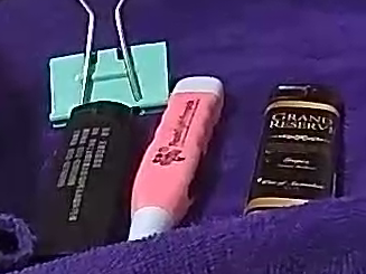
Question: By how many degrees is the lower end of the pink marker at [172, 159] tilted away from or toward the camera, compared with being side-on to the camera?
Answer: 55° toward.

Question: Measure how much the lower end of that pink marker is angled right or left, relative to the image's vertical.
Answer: 21° left.

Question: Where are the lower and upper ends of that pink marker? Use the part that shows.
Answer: [141, 244] and [205, 75]

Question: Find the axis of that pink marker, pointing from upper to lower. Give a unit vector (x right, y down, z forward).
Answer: (-0.18, 0.54, -0.82)

